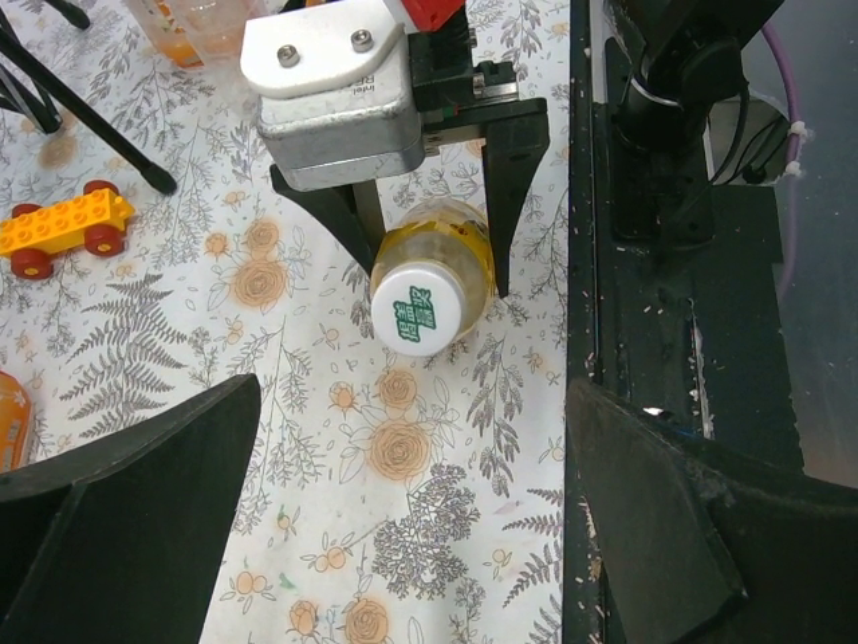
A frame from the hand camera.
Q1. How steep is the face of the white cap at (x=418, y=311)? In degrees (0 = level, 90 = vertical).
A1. 36°

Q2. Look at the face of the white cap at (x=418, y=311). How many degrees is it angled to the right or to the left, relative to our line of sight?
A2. To the left by 9°

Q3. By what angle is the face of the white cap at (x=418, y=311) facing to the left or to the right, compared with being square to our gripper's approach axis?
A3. To the left by 11°

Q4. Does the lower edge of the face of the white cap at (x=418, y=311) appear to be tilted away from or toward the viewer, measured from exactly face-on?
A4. Away from the viewer

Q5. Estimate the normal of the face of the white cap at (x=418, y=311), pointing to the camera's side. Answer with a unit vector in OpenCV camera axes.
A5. [-0.14, 0.24, -0.96]

